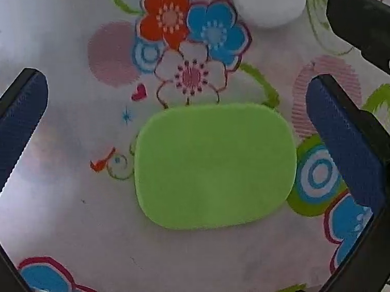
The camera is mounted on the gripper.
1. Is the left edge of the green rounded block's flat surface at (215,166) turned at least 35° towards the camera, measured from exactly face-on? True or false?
False
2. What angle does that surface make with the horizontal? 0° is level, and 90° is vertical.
1°
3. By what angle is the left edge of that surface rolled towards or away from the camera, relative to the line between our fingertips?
Towards the camera by 6°
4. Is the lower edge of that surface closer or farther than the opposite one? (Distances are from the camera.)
Farther
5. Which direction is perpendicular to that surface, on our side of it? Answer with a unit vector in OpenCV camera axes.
x=0.18, y=0.10, z=-0.98
